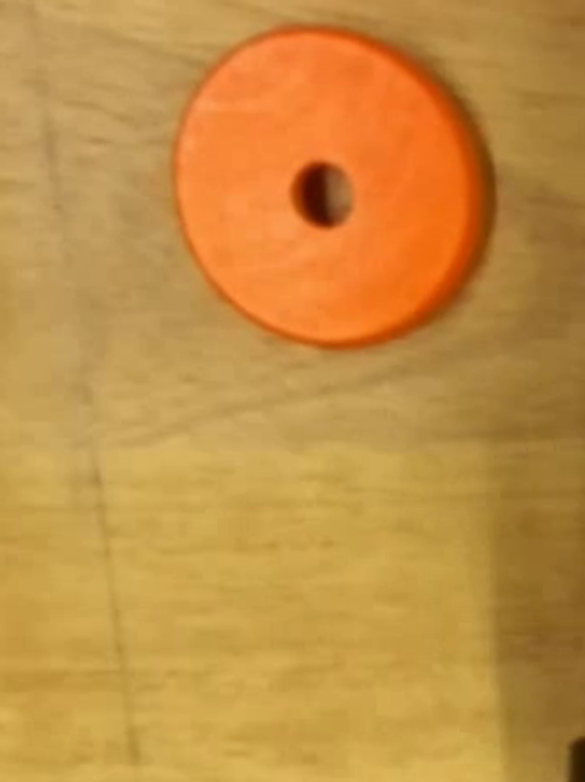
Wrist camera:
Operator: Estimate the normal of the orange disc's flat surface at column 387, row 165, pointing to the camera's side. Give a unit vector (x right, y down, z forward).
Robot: [-0.21, 0.15, -0.97]
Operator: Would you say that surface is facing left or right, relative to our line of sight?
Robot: Left.
